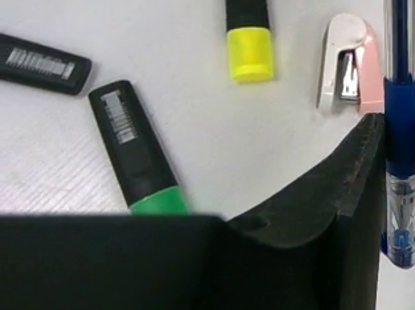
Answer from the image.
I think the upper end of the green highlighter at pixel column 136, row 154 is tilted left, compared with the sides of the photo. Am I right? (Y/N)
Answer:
Y
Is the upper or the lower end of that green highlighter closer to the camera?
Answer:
lower
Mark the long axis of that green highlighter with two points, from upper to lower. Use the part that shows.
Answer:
column 107, row 85 and column 165, row 223
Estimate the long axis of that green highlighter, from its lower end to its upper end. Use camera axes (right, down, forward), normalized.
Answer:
(-0.40, -0.88, 0.27)
